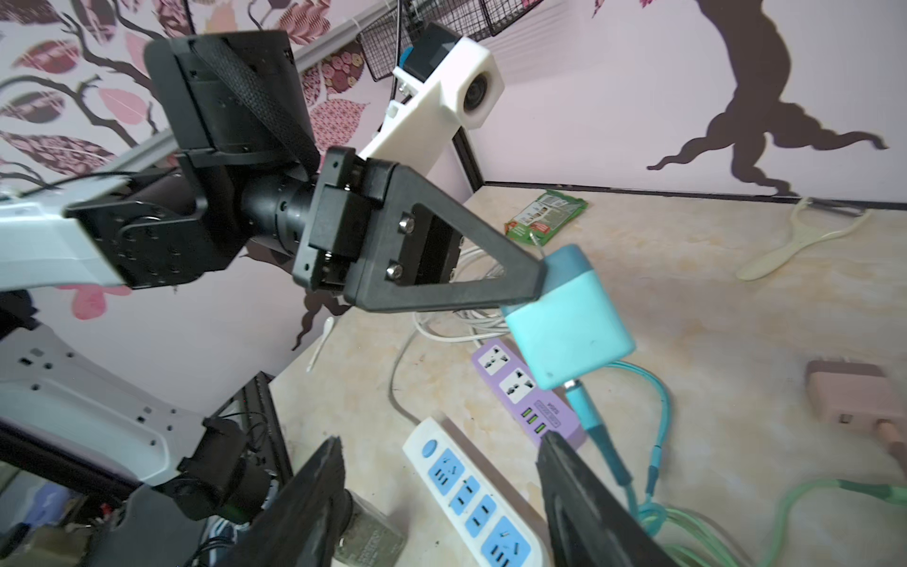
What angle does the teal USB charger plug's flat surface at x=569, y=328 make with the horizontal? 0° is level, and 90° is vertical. 43 degrees
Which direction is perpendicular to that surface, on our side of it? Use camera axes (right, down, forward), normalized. (-0.37, -0.06, -0.93)
